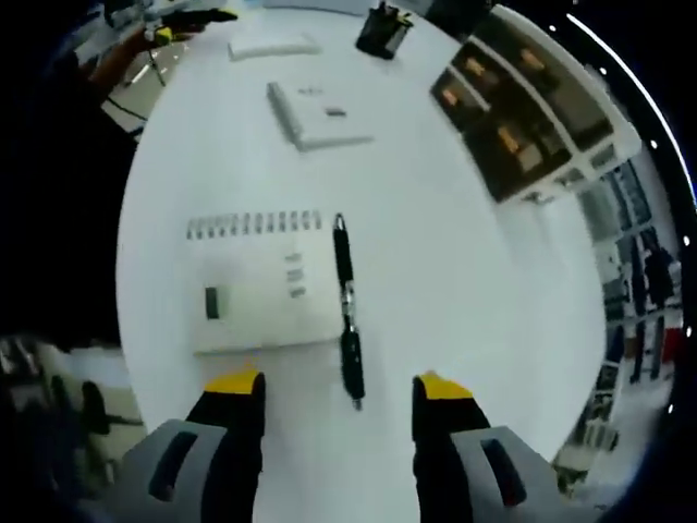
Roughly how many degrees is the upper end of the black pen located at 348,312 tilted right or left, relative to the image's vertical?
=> 5 degrees left.
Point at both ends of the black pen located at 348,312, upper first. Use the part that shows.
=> 340,213 and 355,409
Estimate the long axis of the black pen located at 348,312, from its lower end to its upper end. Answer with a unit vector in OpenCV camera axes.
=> [-0.08, -0.97, 0.22]
